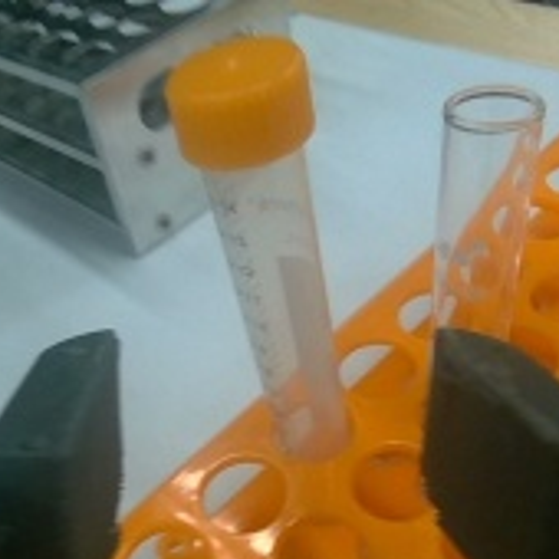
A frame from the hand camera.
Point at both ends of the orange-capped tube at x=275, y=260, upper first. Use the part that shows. x=225, y=43 and x=320, y=460
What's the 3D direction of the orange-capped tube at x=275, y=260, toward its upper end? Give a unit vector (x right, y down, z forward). (-0.18, -0.75, -0.64)
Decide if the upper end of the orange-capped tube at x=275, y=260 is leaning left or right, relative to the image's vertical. left
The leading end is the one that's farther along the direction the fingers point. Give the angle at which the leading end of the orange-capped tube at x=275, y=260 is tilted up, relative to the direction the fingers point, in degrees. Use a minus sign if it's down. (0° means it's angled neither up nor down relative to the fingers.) -59
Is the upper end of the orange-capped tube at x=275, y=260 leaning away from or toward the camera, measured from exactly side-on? toward
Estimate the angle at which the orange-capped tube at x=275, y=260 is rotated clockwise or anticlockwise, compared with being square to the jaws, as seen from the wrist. 16° anticlockwise
